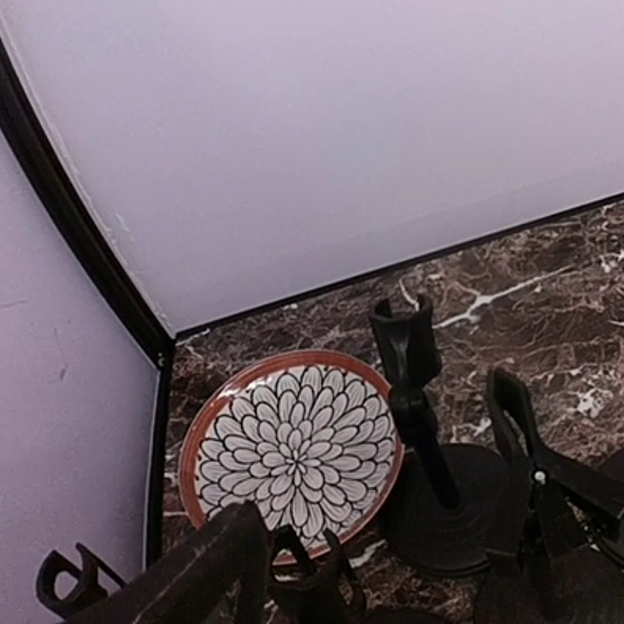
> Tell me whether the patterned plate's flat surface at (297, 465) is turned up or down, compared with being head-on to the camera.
up
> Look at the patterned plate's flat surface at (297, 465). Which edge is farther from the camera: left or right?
left
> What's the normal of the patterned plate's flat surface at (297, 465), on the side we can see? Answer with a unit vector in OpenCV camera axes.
[-0.33, -0.68, -0.65]
